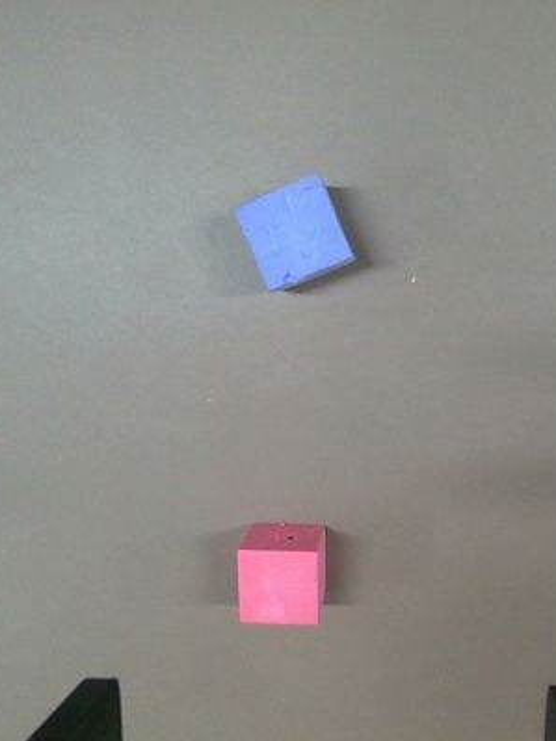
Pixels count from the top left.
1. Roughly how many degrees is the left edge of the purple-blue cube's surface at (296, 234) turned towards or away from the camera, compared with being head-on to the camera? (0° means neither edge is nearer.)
6 deg away
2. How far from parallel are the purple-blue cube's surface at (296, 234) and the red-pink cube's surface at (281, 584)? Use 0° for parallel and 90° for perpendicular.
2 deg
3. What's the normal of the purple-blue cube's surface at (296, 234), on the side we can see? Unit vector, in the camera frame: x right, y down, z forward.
(-0.13, 0.10, -0.99)
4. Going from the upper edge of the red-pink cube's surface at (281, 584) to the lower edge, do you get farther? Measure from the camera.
yep
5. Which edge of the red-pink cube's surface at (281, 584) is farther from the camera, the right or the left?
left
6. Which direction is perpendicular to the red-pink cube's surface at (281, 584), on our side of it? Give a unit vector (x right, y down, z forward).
(-0.16, 0.11, -0.98)
